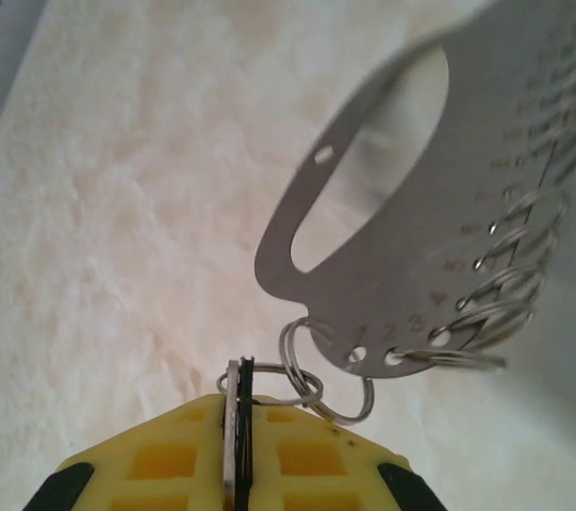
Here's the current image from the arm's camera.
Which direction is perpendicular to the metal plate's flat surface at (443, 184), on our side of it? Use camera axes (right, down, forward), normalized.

[-0.64, -0.37, -0.67]

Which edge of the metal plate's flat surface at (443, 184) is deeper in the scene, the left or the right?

Left.

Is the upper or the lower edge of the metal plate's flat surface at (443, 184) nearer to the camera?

Lower.

